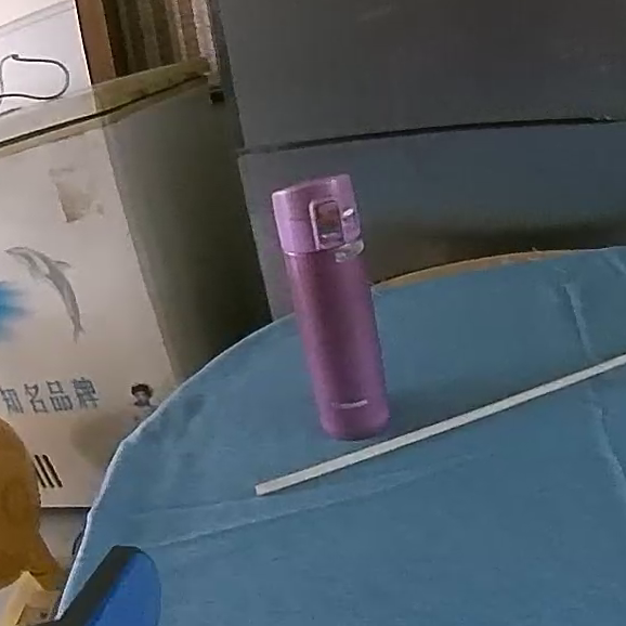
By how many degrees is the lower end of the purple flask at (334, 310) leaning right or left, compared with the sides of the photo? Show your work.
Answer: Ends: lower (354, 441); upper (315, 178)
Result: Right by 8°.
